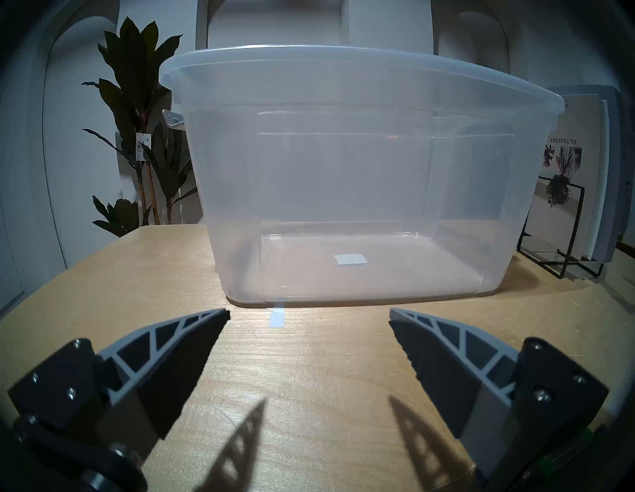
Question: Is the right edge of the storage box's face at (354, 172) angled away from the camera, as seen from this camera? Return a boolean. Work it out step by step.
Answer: Normal (right, down, forward): (0.08, 0.46, -0.88)
Result: True

